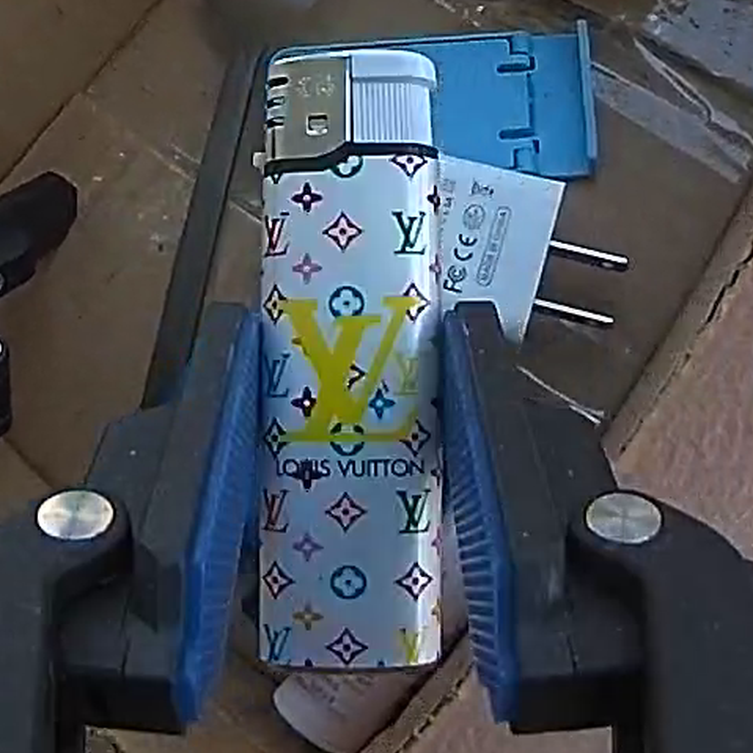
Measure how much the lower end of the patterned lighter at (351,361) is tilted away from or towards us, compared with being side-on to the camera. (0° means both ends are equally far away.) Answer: 0 degrees
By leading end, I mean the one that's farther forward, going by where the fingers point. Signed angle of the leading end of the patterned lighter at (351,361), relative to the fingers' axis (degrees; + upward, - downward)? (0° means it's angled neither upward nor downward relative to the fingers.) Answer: 59
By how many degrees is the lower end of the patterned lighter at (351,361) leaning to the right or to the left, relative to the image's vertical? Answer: 0 degrees
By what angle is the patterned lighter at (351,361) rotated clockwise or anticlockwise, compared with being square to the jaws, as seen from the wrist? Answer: 0 degrees
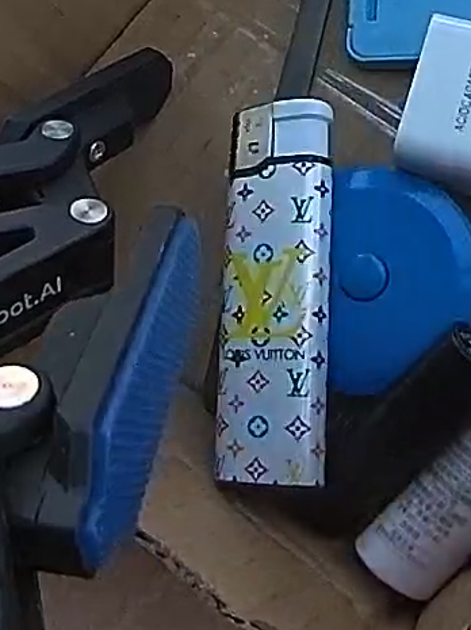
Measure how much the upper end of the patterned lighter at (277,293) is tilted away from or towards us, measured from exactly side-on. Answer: 7 degrees away
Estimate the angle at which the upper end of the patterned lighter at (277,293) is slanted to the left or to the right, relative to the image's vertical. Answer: 3 degrees right
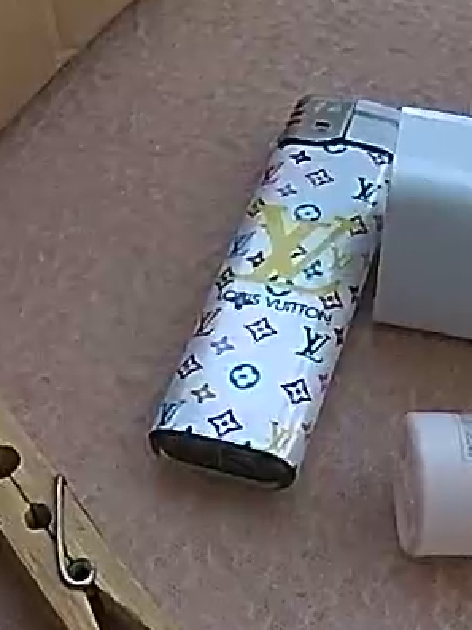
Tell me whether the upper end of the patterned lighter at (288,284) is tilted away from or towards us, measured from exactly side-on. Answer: Away
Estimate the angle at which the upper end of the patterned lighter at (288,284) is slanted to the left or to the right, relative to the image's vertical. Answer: 20 degrees right
